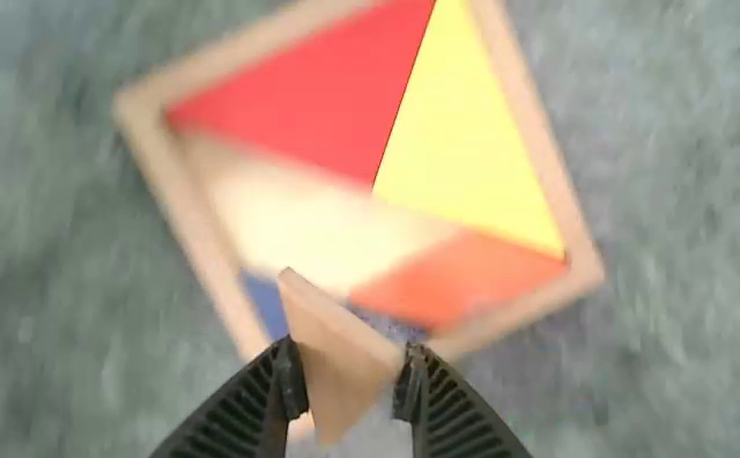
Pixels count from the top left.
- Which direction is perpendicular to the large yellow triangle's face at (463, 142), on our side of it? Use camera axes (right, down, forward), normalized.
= x=0.06, y=0.05, z=-1.00
